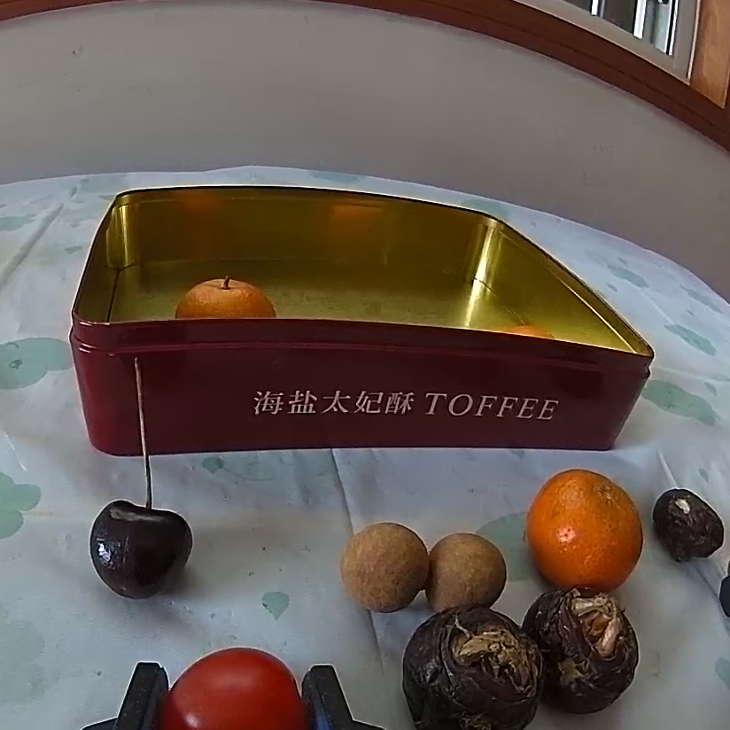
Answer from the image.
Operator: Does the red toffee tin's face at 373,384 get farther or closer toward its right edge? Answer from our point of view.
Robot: farther
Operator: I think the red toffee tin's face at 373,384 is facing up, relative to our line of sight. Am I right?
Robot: no
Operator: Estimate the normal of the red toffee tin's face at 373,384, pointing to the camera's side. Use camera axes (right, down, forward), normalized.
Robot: [0.27, 0.51, -0.82]
